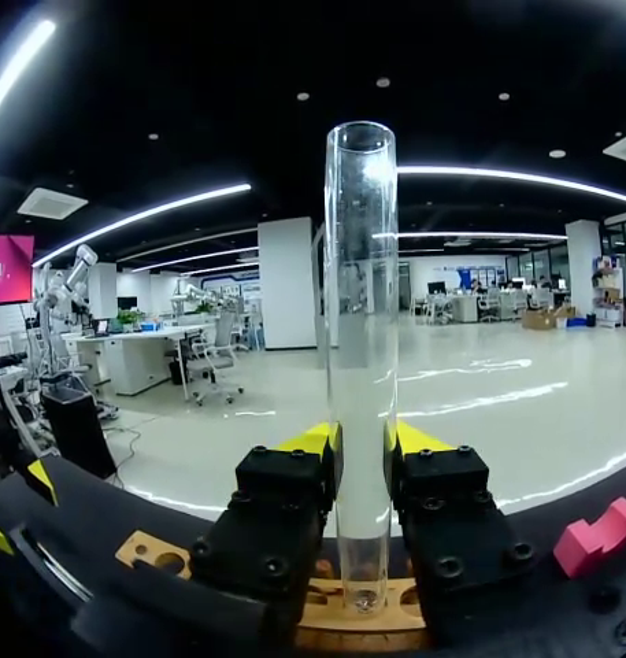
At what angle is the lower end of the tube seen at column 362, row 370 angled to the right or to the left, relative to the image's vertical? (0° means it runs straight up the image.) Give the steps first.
Ends: lower column 365, row 613; upper column 364, row 122
Result: 0 degrees.
